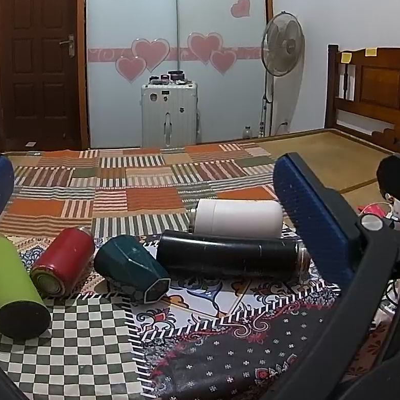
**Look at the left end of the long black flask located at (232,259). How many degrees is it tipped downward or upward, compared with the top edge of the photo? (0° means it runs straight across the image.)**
3 deg up

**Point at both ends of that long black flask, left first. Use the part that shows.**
(155,251) and (309,259)

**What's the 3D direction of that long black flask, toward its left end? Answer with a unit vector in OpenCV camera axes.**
(-0.99, -0.09, 0.14)

